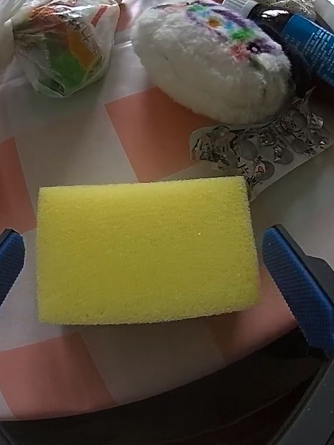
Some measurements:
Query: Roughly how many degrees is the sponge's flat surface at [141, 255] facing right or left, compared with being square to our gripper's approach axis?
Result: 1 degree left
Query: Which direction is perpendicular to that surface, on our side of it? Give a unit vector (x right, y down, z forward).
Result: [0.08, -0.17, -0.98]
